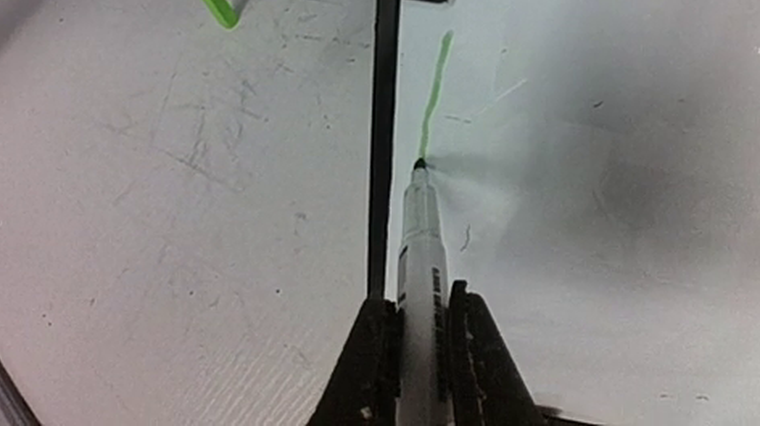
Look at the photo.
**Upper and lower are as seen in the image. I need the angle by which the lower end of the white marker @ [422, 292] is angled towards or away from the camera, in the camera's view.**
57 degrees towards

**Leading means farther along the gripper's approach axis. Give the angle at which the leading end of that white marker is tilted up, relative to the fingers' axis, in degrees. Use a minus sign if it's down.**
-14

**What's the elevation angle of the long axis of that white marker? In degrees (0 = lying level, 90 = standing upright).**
43 degrees

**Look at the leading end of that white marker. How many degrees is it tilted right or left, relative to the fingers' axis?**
1 degree left

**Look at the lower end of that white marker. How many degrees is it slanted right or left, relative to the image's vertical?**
2 degrees right

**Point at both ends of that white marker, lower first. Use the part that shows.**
[426, 425] and [418, 159]

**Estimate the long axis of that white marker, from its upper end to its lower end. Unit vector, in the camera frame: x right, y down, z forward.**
(-0.05, 0.49, -0.87)

